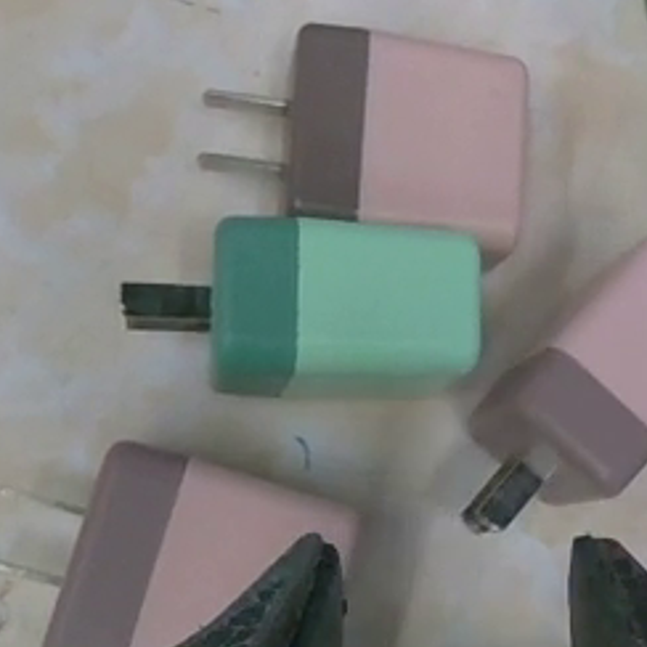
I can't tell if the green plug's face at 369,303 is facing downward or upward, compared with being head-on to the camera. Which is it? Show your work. Normal (right, down, forward): [0.15, -0.18, -0.97]
Result: Up
